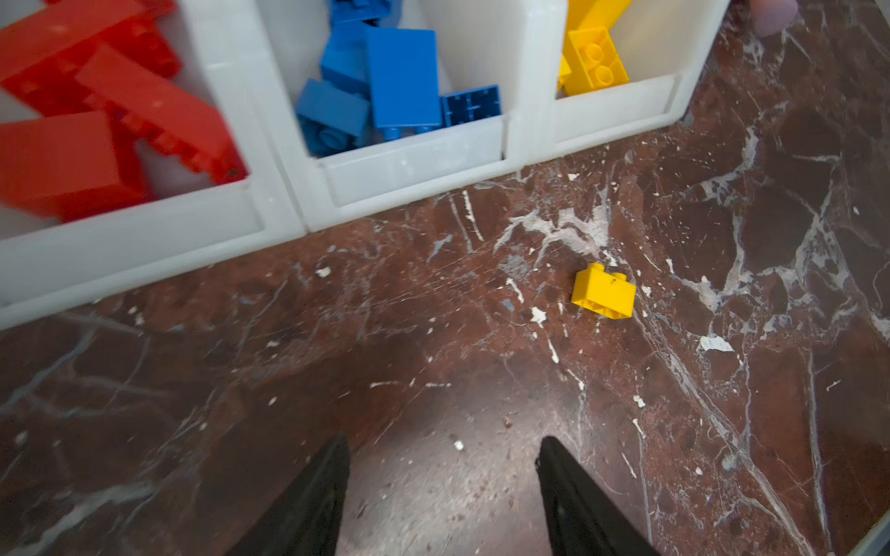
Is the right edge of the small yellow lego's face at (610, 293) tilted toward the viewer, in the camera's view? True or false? false
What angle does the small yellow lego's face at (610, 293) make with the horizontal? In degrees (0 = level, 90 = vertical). 2 degrees
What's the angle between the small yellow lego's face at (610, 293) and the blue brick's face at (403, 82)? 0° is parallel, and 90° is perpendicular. 16 degrees
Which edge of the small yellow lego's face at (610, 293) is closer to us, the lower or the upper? lower
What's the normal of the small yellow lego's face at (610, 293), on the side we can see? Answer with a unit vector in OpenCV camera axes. [0.20, -0.15, -0.97]
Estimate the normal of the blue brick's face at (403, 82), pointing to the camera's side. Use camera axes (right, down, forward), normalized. [0.21, 0.13, -0.97]
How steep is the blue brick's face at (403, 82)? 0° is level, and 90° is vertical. 18 degrees
